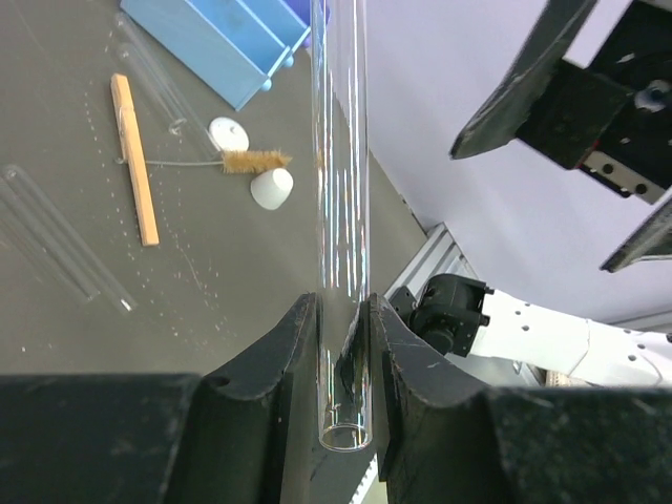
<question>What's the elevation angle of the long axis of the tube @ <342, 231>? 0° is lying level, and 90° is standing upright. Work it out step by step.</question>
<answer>Ends: lower <345, 451>; upper <339, 0>
Axis, upper to lower (right, down, forward): (0.01, 1.00, 0.03)
Up: (0.66, -0.35, -0.67)
Result: 21 degrees.</answer>
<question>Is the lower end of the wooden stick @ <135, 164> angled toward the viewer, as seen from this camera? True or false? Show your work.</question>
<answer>Ends: lower <153, 245>; upper <116, 73>
Axis, upper to lower (right, down, forward): (0.28, 0.95, -0.17)
Result: True.</answer>
